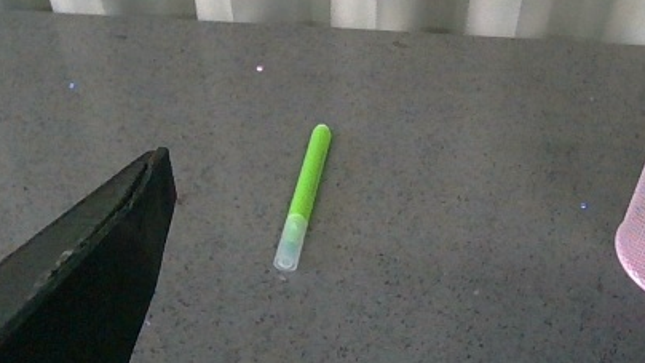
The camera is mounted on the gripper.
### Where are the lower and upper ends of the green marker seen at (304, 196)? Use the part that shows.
(283, 271) and (323, 125)

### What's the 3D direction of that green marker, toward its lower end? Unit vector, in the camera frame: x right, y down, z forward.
[-0.18, 0.72, -0.67]

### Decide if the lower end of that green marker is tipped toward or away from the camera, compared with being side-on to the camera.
Toward.

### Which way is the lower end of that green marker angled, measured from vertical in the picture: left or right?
Left.

